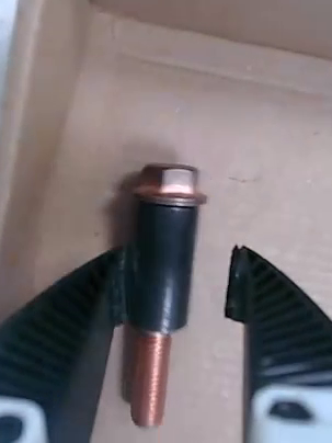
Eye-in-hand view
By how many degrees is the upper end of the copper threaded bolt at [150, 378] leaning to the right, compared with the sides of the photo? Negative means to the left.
5
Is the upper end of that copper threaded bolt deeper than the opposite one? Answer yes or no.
No
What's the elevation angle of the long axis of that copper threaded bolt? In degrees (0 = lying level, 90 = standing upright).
21 degrees
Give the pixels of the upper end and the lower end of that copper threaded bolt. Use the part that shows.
[153, 333] and [145, 427]
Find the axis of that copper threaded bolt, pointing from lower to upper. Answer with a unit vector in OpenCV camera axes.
(0.08, -0.88, -0.47)
